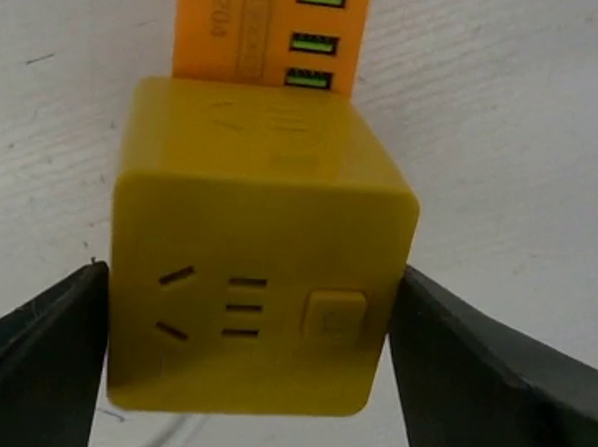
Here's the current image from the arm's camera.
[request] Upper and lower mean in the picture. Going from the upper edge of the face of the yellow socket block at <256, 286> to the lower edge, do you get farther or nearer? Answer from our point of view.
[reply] farther
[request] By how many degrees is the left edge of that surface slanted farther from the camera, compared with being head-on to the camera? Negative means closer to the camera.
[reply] -4
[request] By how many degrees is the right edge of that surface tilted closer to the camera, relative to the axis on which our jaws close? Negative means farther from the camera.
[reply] -4
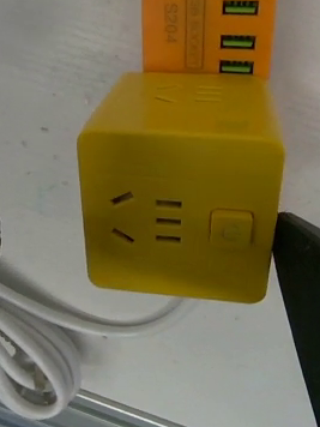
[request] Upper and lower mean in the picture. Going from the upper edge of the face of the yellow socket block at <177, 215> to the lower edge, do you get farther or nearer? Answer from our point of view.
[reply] farther
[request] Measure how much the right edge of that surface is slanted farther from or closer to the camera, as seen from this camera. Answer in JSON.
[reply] {"direction": "closer", "degrees": 7}
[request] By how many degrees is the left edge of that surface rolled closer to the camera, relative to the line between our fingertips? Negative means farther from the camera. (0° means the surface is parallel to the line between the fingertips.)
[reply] -10
